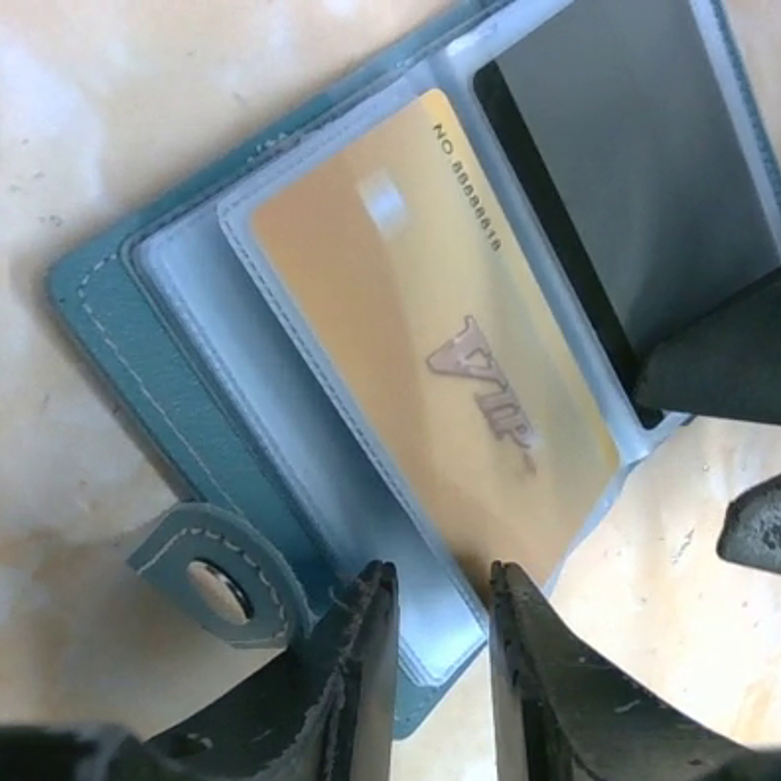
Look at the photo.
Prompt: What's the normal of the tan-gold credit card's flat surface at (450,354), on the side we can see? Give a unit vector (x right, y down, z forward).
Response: x=0.56, y=-0.04, z=-0.83

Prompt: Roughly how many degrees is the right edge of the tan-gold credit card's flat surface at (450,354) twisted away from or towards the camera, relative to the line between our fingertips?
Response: away by 38°

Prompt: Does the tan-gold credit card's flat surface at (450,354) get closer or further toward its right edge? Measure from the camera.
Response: further

